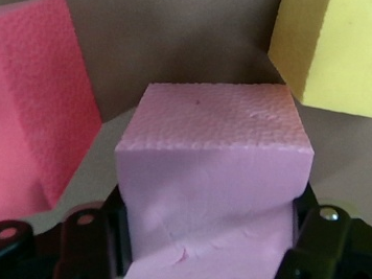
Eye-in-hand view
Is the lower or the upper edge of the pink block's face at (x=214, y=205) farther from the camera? The lower edge
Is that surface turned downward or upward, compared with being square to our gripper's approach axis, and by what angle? Downward by 6 degrees
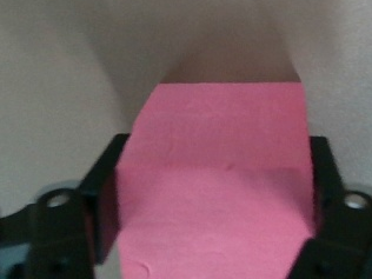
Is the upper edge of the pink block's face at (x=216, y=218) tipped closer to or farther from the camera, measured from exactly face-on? Closer to the camera
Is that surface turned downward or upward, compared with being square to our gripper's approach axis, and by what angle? Downward by 3 degrees
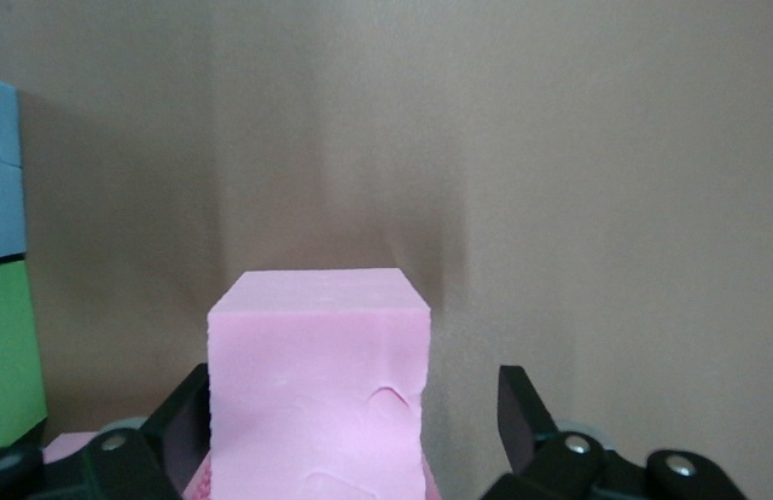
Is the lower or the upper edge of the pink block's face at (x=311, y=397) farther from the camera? The lower edge
